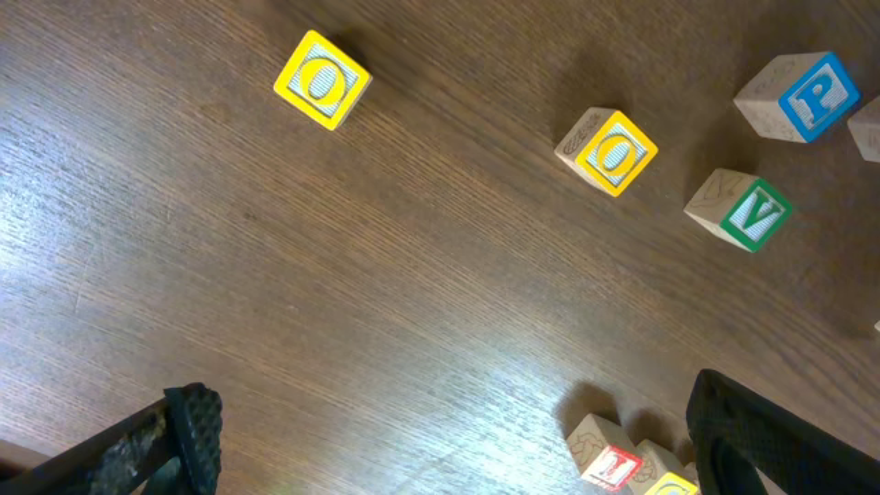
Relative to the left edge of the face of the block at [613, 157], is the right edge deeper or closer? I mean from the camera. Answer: Deeper
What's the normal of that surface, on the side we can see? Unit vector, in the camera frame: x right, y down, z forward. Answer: x=0.08, y=0.33, z=-0.94
